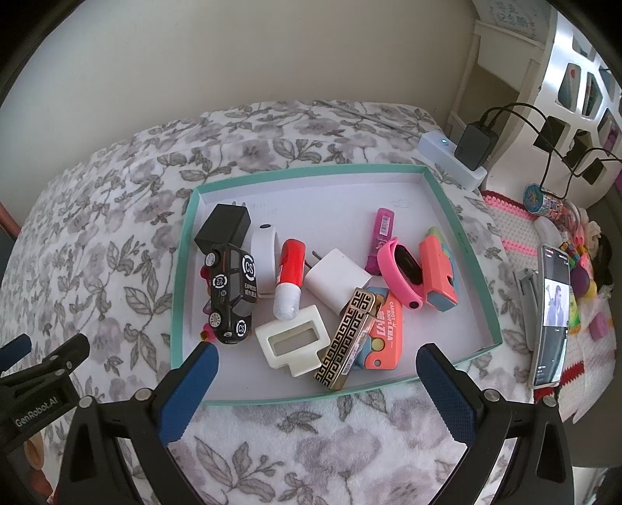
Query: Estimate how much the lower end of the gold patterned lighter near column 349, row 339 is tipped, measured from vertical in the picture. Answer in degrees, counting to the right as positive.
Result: -24
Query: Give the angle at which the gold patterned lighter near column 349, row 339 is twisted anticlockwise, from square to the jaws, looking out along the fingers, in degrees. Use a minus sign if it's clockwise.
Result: -26
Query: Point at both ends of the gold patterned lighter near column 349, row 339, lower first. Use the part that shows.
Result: column 326, row 387 and column 369, row 290
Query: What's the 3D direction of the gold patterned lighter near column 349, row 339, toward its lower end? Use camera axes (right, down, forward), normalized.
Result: [-0.41, 0.89, -0.21]
